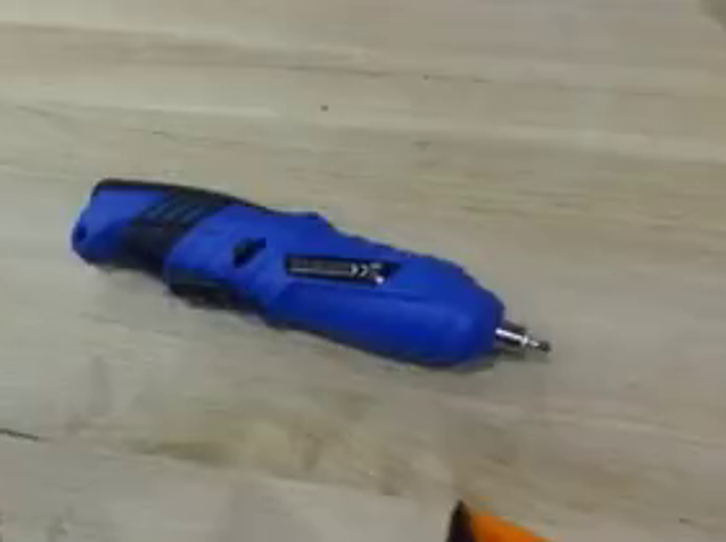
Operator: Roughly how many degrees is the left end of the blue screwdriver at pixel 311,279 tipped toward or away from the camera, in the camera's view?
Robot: away by 15°
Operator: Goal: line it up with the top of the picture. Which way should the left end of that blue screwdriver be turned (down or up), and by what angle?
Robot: turn it down by 17°
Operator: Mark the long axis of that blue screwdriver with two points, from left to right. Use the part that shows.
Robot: 79,207 and 547,352
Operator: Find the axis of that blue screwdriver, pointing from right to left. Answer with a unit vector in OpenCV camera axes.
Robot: [-0.93, -0.29, 0.20]
